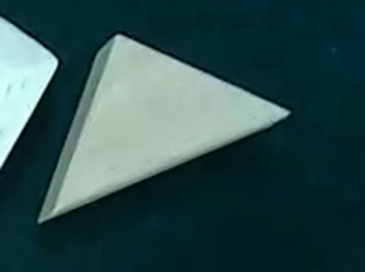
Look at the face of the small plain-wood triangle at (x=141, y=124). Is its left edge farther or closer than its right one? closer
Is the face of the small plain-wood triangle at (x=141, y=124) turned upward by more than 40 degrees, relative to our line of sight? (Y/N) N
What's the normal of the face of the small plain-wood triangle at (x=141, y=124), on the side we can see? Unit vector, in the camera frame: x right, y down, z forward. (0.44, -0.26, -0.86)
